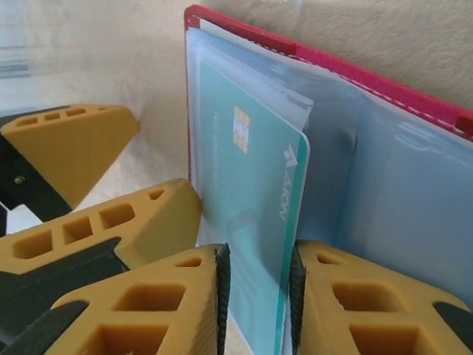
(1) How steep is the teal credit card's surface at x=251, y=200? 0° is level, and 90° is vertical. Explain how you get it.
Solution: Normal (right, down, forward): (-0.88, 0.23, -0.41)
Up: (-0.82, 0.25, -0.52)
Result: 7 degrees
